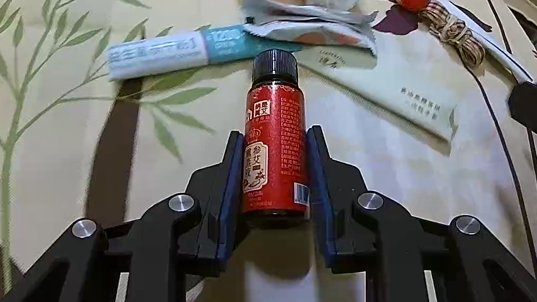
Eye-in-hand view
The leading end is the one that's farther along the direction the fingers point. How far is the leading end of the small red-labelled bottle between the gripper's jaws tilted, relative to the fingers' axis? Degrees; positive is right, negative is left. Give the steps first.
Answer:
Ends: upper (274,49); lower (277,227)
Axis, lower to upper (right, down, forward): [0.00, -0.92, 0.39]
Fingers: [0.01, -0.52, 0.86]
Result: -1
